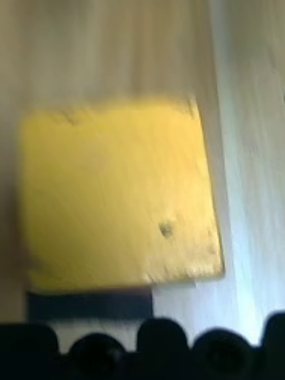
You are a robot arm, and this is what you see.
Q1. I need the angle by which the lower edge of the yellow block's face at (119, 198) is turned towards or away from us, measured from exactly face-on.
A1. 9° towards

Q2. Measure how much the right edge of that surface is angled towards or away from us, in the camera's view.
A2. 3° away

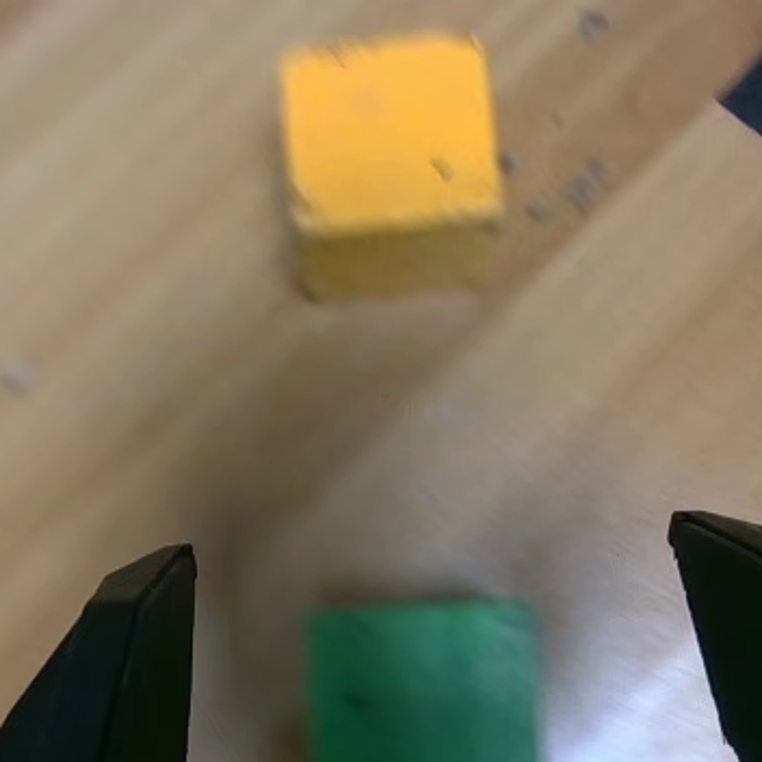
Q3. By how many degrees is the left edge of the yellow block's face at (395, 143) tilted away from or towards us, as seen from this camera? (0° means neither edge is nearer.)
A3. 2° towards

